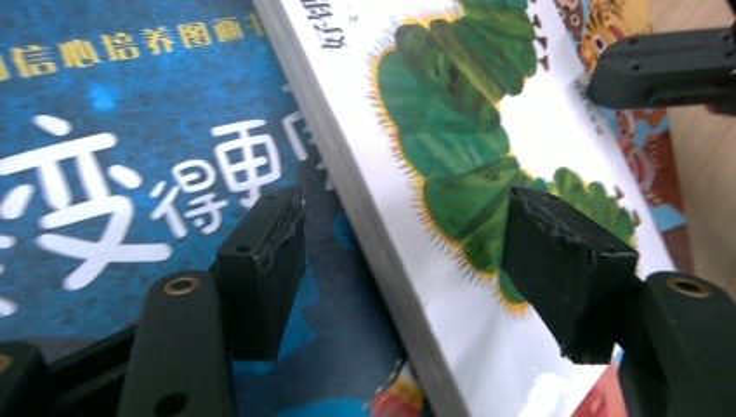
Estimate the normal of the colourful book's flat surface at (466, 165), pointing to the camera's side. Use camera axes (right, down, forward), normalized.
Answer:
[0.45, -0.18, -0.88]
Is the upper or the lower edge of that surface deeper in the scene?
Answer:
the upper edge
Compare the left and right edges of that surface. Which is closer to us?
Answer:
the left edge
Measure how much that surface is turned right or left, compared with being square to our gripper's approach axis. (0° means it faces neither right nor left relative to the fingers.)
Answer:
right by 30°
